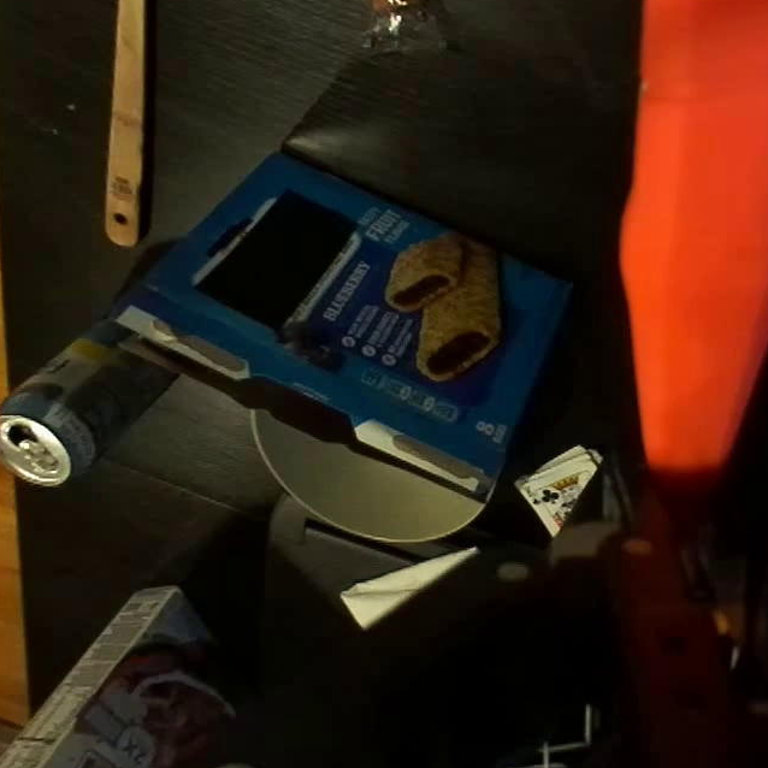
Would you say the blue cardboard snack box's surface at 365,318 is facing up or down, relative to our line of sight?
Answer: up
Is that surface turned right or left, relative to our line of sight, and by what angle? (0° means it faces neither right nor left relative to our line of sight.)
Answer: 14 degrees right
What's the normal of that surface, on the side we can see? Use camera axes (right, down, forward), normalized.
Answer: [0.20, -0.62, -0.76]
